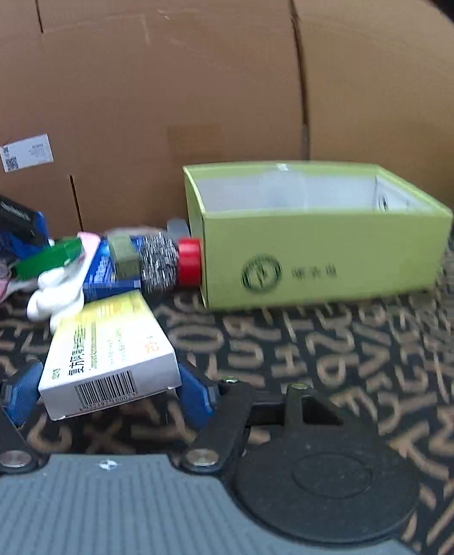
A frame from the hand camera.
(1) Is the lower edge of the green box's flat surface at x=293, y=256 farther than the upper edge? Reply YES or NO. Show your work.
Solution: Normal (right, down, forward): x=0.17, y=0.53, z=-0.83
Result: YES
